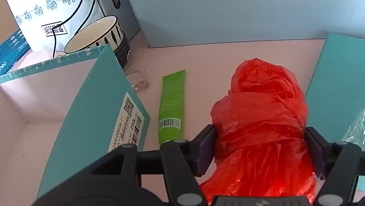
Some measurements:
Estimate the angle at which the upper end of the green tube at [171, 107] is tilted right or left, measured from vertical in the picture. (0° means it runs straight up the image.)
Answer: Right by 5 degrees.
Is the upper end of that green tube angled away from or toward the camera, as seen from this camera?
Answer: Away.
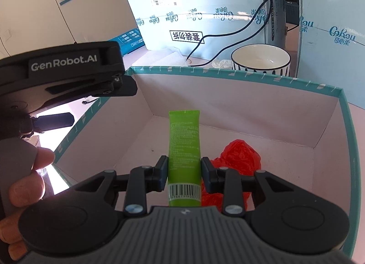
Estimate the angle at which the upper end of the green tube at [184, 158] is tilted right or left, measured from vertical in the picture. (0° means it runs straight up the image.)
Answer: 0 degrees.
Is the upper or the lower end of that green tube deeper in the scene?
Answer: Upper.
